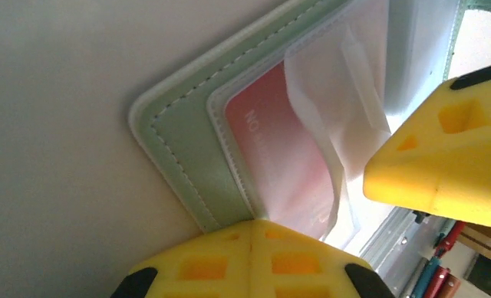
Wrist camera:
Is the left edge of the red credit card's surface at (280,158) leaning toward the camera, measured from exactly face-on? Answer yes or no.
yes
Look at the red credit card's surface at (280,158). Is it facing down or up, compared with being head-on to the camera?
down
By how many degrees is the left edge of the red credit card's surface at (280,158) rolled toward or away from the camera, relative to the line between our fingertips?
toward the camera by 40°
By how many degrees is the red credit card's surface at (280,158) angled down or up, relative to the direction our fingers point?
down by 4°
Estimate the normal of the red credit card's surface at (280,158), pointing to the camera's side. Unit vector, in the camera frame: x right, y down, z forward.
[0.63, 0.44, -0.64]
